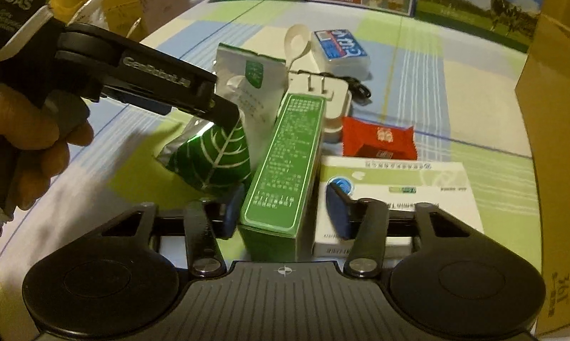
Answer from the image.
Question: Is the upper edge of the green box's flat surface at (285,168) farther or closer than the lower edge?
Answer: Farther

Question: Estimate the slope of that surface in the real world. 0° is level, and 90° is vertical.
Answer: 3°

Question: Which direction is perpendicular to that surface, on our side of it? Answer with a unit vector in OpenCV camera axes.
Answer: x=-0.03, y=-0.62, z=-0.78

